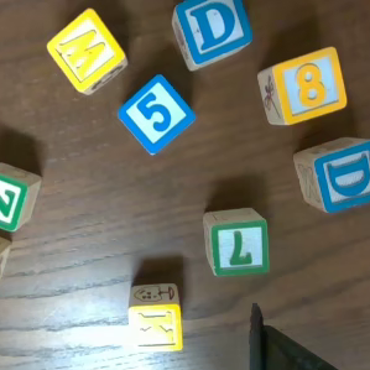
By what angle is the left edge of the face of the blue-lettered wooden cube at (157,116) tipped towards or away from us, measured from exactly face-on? 0°
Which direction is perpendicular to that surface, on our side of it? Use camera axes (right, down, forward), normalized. (0.07, 0.15, -0.99)
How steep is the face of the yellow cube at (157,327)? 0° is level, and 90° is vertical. 1°
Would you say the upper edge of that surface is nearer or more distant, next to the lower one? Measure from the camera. Nearer
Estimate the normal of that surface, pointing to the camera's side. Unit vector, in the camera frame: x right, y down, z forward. (0.08, 0.16, -0.98)
